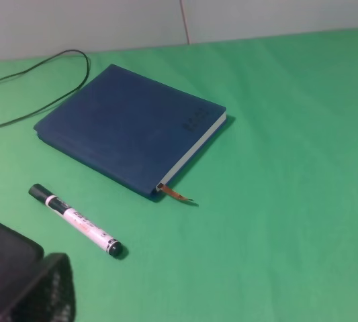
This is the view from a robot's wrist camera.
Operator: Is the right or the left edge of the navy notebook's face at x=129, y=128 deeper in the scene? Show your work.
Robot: Normal (right, down, forward): [-0.19, -0.66, -0.73]
Result: left
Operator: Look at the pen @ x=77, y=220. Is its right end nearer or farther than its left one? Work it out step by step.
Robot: Ends: right x=121, y=253; left x=31, y=186
Axis, left to right (right, down, forward): [0.73, 0.39, -0.56]
Result: nearer
